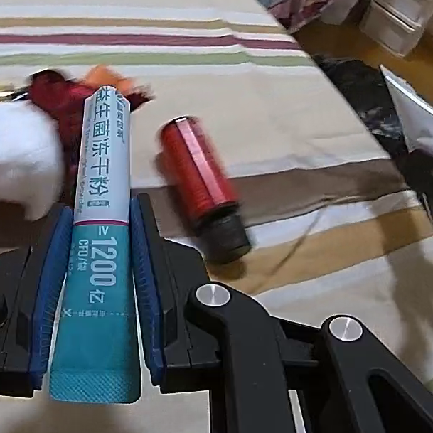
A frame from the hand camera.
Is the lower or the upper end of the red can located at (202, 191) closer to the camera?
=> lower
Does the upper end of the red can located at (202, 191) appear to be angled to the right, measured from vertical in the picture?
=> no
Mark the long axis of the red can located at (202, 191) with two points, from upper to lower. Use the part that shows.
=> (171, 119) and (231, 263)
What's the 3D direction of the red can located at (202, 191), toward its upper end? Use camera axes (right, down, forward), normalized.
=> (-0.38, -0.89, 0.27)
